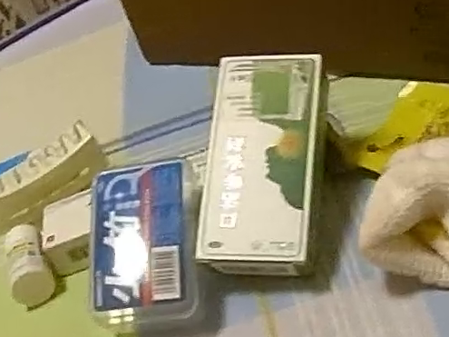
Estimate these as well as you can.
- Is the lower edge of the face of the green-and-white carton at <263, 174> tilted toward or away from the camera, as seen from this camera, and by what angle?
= Toward by 21 degrees.
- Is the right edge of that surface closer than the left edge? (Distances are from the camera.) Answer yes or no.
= Yes.
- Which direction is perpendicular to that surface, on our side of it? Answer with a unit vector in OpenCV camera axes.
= (-0.27, -0.36, -0.89)
